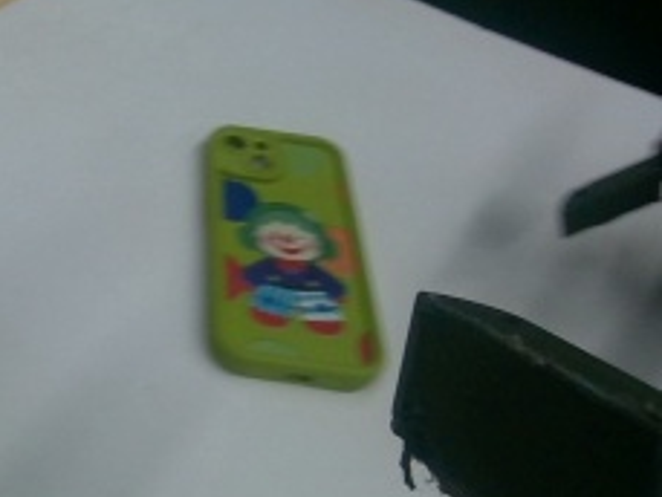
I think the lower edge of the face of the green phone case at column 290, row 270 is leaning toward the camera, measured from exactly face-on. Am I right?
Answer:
yes
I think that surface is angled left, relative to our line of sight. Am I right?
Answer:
no
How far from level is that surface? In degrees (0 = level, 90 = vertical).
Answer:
1°
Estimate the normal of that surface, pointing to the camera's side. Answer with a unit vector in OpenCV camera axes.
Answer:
(0.38, -0.62, -0.69)
